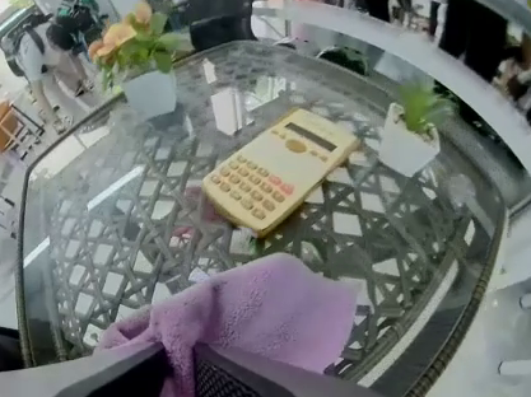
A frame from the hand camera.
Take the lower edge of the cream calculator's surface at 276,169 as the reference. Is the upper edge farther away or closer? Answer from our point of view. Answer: farther away
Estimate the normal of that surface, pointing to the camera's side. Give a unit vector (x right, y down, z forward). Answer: [0.08, -0.57, -0.82]
